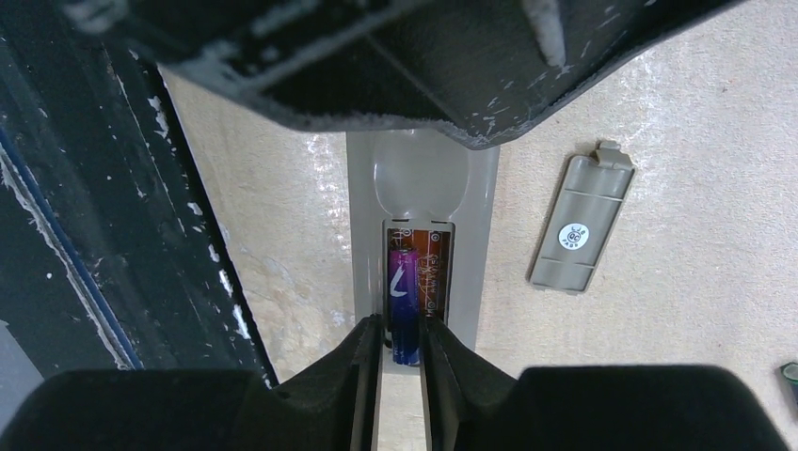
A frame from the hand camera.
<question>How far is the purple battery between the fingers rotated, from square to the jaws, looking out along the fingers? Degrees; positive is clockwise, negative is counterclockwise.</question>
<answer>-2</answer>
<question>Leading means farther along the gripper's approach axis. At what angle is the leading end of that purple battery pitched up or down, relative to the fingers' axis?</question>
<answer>Up by 56 degrees.</answer>
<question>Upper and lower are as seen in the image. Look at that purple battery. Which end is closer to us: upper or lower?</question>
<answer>Upper.</answer>
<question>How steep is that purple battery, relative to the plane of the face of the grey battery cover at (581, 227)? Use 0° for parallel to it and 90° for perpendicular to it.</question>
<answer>15 degrees.</answer>
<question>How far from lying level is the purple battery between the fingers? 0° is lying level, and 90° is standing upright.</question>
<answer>15 degrees.</answer>
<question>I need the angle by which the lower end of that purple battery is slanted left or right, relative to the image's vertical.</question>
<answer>Right by 1 degree.</answer>
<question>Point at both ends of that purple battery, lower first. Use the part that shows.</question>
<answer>(405, 364) and (402, 250)</answer>
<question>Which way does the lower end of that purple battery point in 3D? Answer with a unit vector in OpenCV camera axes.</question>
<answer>x=0.02, y=0.98, z=0.21</answer>
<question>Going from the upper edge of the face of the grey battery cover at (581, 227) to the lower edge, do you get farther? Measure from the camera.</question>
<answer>Yes.</answer>
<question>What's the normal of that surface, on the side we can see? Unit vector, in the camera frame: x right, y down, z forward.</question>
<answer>x=-0.07, y=0.45, z=-0.89</answer>
